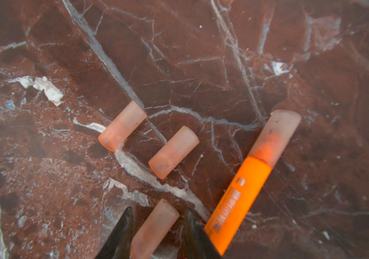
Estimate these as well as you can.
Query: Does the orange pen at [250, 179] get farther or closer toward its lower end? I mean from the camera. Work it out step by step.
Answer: Ends: lower [211, 244]; upper [291, 111]
Axis, upper to lower (right, down, forward): [-0.57, 0.79, -0.23]
Result: Closer.
